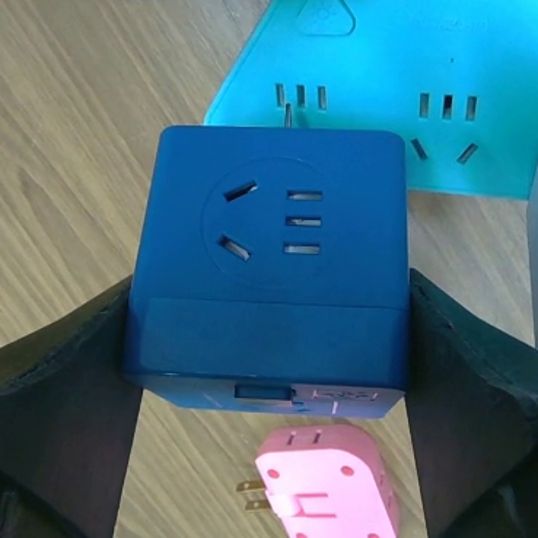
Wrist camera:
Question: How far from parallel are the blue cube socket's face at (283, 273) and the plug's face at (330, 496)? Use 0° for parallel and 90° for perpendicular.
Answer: 52°.

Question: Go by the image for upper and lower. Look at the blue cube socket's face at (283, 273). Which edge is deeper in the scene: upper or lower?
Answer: Upper.

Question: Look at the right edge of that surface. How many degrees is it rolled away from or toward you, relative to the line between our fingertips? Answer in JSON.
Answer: {"direction": "none", "degrees": 0}

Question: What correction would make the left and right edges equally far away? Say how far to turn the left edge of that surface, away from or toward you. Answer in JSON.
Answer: {"turn": "toward", "degrees": 2}

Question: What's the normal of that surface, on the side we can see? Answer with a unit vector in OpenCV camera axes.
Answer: (-0.06, -0.35, -0.93)

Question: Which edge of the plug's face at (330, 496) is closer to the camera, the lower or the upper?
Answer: Upper.

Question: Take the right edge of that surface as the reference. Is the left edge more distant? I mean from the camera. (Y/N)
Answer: Y

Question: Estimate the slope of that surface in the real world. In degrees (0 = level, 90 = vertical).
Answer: 0°.

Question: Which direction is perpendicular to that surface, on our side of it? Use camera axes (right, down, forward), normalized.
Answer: (-0.31, 0.47, -0.82)

